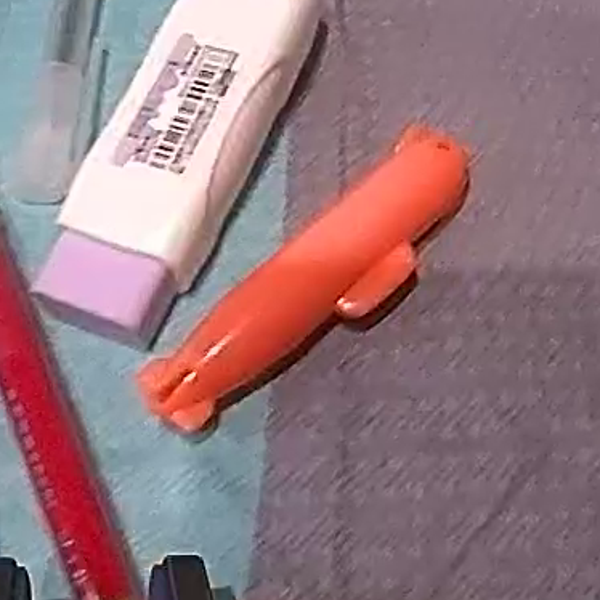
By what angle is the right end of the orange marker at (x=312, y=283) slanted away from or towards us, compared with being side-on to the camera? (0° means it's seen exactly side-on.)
Away by 18 degrees

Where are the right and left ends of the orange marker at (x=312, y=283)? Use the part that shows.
(x=464, y=148) and (x=157, y=417)

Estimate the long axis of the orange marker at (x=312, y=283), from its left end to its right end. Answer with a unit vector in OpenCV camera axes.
(0.73, -0.63, 0.27)

